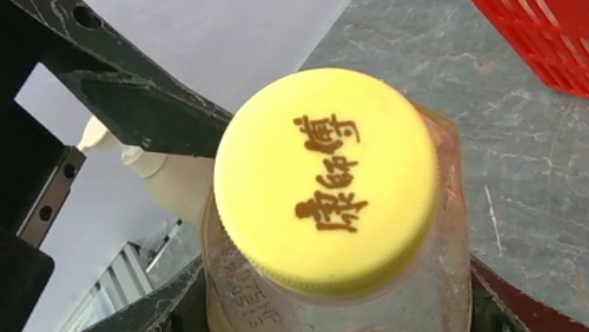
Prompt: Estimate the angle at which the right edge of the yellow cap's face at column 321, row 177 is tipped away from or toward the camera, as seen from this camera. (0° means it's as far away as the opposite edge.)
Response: Toward by 7 degrees

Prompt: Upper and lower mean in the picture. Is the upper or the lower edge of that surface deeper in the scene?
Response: Upper

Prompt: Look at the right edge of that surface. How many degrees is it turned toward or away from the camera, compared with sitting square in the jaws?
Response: Toward by 5 degrees

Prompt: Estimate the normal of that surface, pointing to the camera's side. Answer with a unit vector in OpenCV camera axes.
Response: [-0.17, -0.31, -0.94]

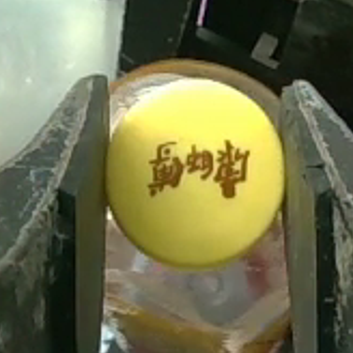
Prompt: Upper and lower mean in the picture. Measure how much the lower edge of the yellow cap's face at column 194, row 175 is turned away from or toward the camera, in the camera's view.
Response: Away by 4 degrees

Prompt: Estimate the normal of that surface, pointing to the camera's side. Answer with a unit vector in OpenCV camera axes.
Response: [-0.02, 0.07, -1.00]

